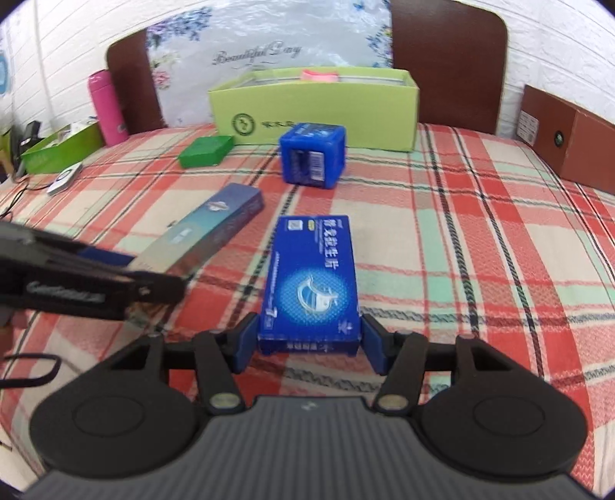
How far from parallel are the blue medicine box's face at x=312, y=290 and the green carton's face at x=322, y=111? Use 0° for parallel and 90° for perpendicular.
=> 88°
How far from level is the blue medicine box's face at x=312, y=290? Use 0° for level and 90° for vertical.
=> 0°
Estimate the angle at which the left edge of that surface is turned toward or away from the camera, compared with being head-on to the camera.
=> away by 3°
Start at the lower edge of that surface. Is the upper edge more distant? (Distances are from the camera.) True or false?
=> true
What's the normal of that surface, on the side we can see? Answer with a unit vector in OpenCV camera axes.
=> x=-0.06, y=-0.73, z=-0.68
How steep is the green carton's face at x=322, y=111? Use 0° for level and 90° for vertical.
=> 88°
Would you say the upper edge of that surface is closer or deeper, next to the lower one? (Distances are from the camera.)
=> closer
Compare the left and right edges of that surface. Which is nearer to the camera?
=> right
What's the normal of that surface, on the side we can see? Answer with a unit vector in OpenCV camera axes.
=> x=-0.23, y=0.70, z=-0.67
